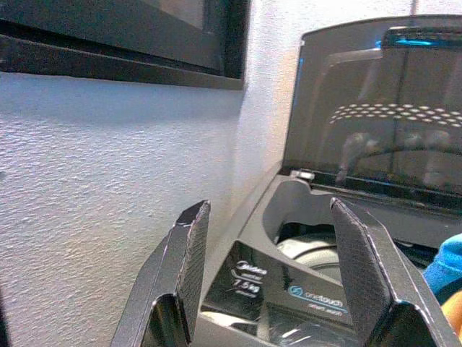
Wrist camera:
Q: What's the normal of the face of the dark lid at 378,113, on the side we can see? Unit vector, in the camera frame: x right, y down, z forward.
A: x=-0.29, y=0.29, z=-0.91
